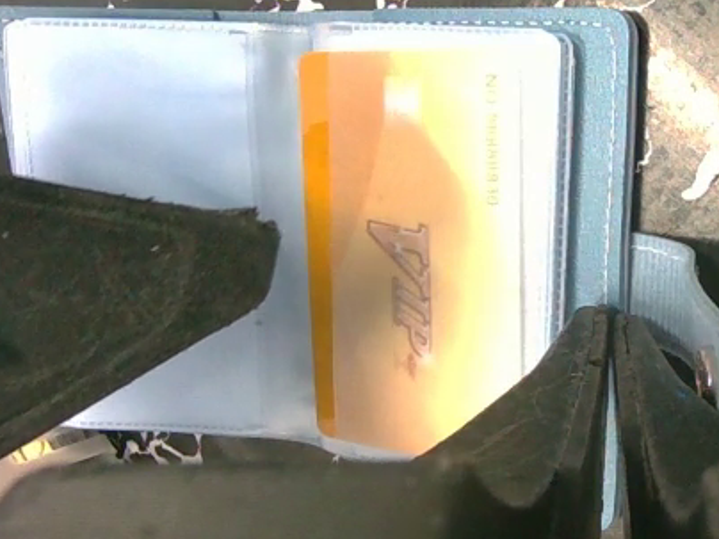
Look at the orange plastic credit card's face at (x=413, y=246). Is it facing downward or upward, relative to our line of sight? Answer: Down
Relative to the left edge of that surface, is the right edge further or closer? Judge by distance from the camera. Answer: Closer
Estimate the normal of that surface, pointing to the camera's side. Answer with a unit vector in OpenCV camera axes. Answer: x=-0.62, y=0.19, z=-0.76
